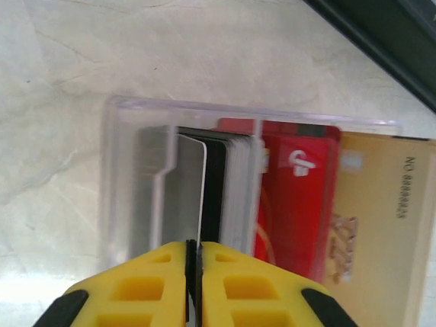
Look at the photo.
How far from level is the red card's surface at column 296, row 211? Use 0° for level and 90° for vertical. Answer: 53 degrees.
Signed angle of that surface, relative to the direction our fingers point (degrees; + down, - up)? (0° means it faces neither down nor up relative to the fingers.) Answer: -22
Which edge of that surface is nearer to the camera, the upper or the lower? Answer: Upper.
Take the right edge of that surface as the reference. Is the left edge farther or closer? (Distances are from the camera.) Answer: Farther.
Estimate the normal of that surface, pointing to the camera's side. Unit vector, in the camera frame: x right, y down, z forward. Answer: x=-0.42, y=0.12, z=-0.90
